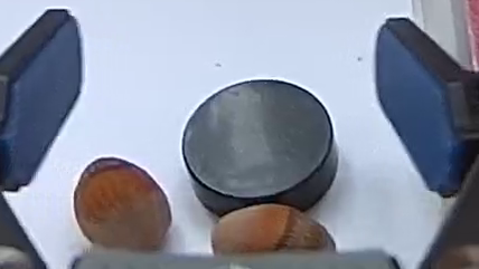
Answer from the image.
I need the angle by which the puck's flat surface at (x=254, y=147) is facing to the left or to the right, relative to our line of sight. To the left by 9°.
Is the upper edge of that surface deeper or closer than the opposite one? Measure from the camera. Deeper.
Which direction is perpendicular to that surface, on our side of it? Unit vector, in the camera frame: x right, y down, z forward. [-0.14, -0.58, -0.81]
